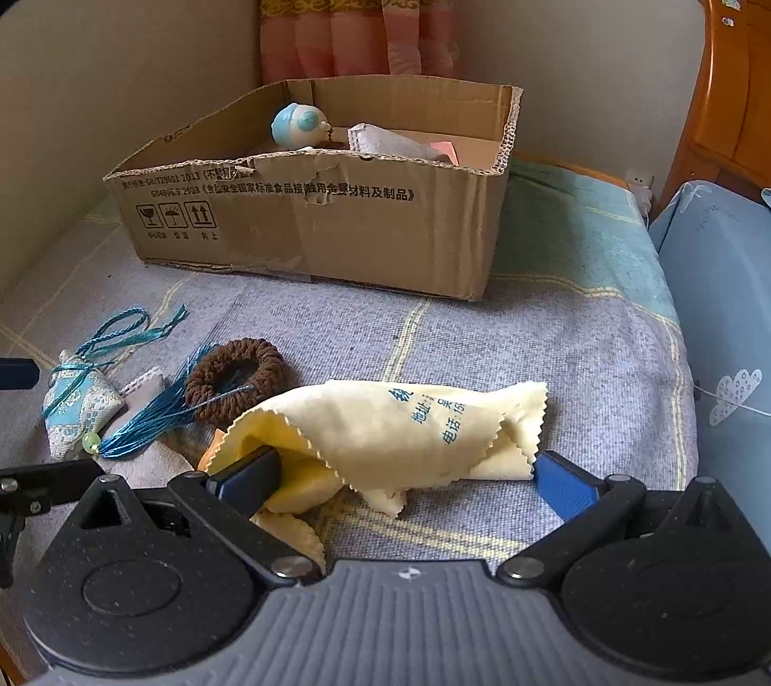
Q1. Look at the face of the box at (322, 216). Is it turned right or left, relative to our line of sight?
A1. left

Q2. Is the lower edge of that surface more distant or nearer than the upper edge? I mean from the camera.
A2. more distant

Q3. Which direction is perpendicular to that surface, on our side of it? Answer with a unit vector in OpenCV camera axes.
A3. [-0.28, 0.73, -0.62]

